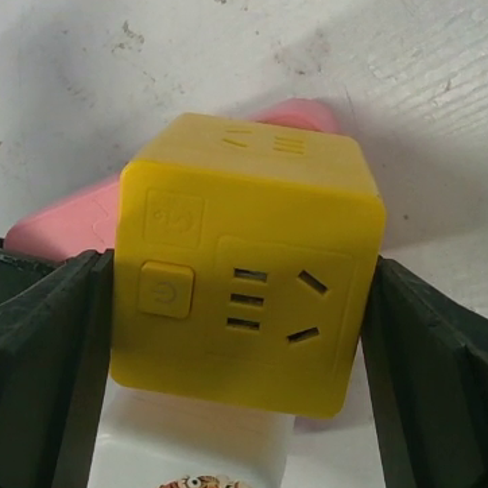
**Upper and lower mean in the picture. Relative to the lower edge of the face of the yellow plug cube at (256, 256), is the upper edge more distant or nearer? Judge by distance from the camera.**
Nearer

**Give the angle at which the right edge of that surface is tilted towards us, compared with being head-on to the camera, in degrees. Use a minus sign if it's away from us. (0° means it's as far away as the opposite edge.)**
7

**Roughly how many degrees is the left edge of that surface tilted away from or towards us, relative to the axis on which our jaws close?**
8° away from us

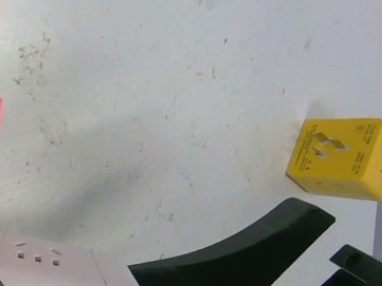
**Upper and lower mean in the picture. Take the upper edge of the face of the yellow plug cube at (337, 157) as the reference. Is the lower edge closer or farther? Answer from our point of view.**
Closer

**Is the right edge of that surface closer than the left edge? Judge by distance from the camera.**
Yep

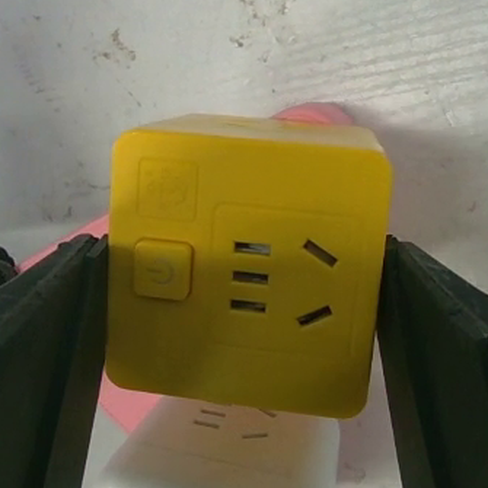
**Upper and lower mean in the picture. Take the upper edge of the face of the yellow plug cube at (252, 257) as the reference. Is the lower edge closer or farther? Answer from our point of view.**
Farther

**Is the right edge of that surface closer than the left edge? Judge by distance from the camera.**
Yep

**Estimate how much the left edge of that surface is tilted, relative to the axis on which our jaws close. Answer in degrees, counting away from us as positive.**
9

